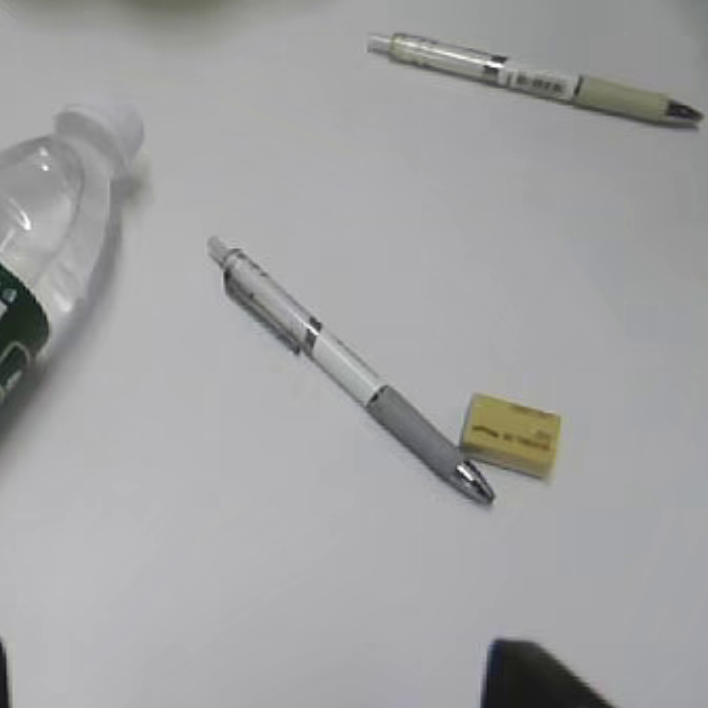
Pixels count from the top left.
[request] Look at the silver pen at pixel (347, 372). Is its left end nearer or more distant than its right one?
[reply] More distant
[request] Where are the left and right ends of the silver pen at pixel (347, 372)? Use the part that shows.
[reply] (205, 245) and (493, 500)
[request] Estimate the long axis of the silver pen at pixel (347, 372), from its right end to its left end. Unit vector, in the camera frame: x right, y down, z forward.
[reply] x=-0.72, y=-0.63, z=0.29
